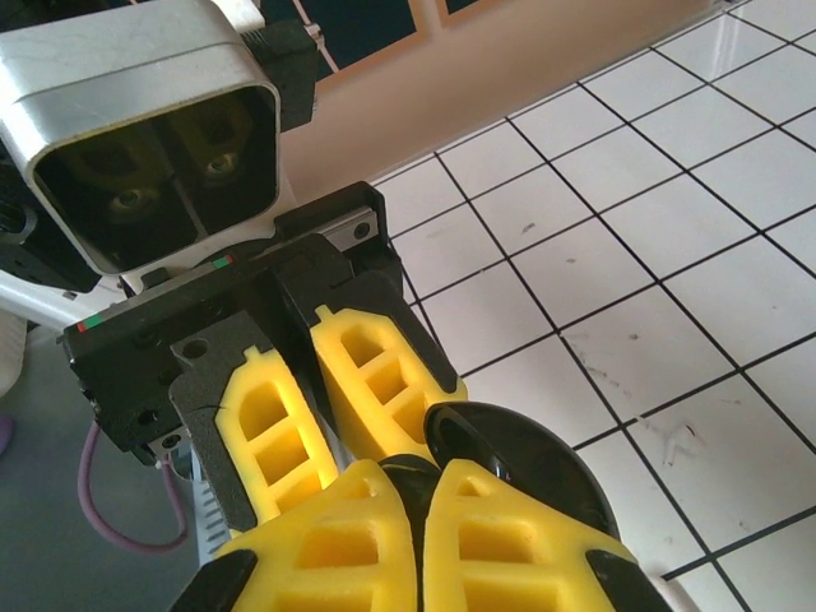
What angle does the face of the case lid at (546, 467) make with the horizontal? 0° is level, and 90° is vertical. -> 21 deg.
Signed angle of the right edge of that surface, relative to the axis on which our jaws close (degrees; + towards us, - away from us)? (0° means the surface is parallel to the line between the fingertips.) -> -3
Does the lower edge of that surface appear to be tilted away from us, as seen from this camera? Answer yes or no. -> No.
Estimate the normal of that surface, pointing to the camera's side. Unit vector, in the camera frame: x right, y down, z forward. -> [0.03, -0.71, -0.70]
